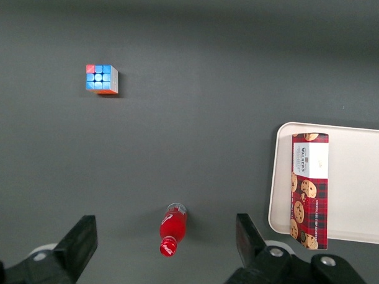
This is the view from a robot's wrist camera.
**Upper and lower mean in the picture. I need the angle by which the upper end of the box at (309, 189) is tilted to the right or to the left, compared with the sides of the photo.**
1 deg to the right

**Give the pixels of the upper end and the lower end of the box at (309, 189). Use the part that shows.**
(310, 133) and (308, 248)

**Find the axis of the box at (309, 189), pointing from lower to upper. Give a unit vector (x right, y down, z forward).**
(0.01, -1.00, -0.03)

